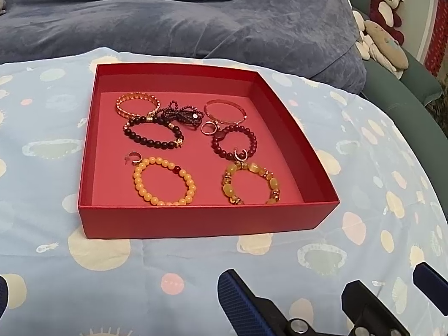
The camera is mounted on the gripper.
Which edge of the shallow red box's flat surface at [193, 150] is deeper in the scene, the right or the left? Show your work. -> Normal (right, down, forward): [0.28, -0.66, -0.69]
Result: right
